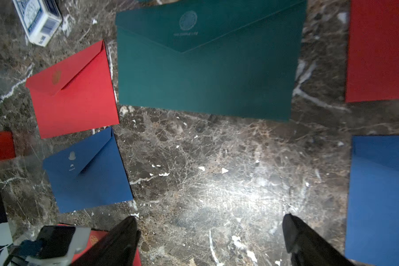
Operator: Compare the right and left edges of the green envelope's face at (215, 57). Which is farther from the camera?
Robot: left
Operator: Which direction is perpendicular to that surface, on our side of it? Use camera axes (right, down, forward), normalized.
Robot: x=-0.40, y=0.14, z=-0.90
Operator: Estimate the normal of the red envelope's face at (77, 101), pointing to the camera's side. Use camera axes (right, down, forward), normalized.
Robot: x=-0.41, y=0.13, z=-0.90
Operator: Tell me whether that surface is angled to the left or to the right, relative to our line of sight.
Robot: left
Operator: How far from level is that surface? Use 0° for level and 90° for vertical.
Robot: 0 degrees
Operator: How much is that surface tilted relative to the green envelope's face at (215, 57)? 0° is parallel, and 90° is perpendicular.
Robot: 0 degrees
